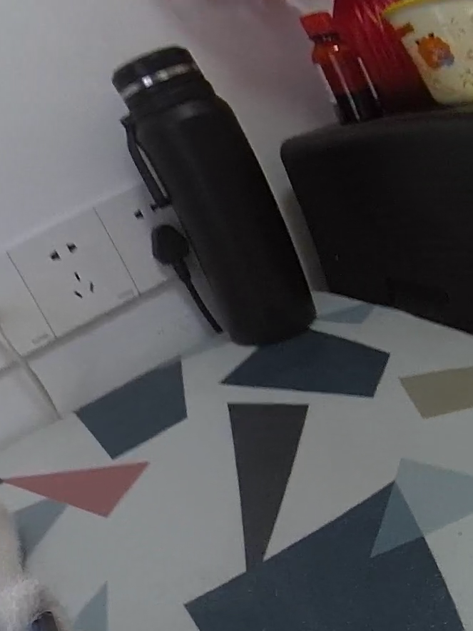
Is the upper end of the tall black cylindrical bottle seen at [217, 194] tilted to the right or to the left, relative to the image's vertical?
Left.

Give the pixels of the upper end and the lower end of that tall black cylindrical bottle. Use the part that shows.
[134, 59] and [282, 339]

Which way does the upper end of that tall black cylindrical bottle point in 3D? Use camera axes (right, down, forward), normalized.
[-0.37, -0.88, -0.29]

